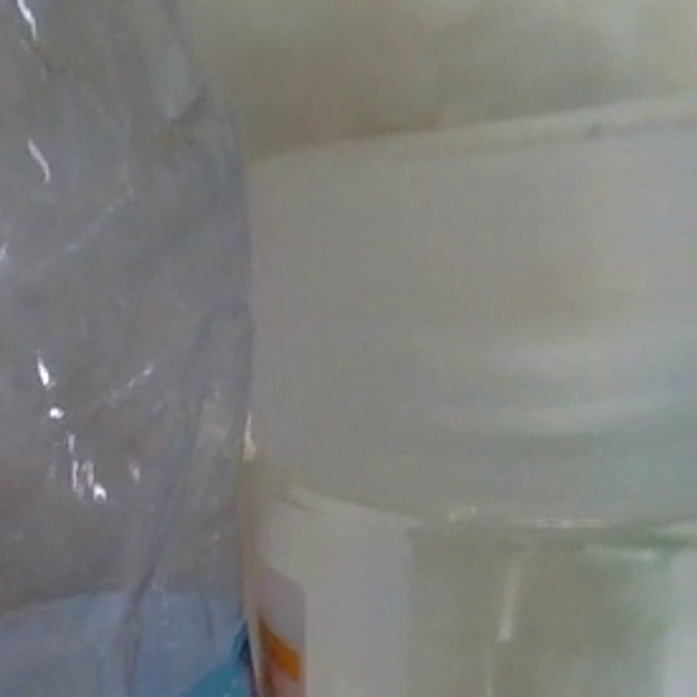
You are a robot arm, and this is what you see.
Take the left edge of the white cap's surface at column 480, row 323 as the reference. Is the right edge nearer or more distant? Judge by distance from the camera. more distant
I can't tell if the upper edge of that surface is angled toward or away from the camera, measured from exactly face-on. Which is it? toward the camera
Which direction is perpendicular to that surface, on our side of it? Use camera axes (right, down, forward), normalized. (0.36, 0.18, -0.92)
